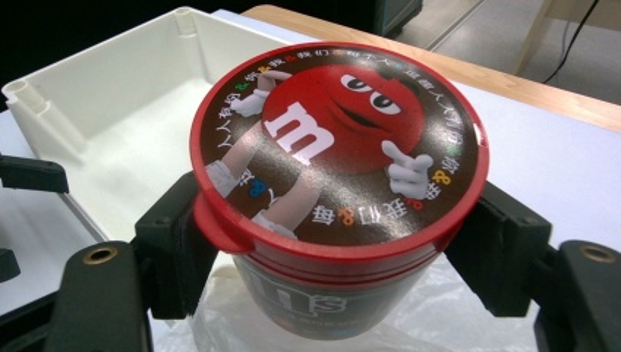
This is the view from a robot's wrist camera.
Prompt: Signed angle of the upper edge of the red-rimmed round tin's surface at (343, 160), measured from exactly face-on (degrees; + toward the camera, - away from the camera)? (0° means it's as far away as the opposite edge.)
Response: -37

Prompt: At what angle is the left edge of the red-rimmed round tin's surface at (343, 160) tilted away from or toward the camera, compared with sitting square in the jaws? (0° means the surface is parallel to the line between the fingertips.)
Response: 1 degree away from the camera.

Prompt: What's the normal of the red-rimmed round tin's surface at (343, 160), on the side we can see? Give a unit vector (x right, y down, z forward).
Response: (0.00, -0.56, -0.83)

